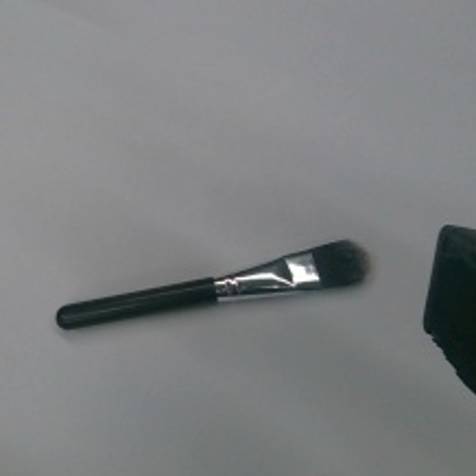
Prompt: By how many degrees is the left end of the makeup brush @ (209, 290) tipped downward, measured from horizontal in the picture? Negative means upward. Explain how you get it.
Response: Ends: left (57, 319); right (368, 260)
Result: 11

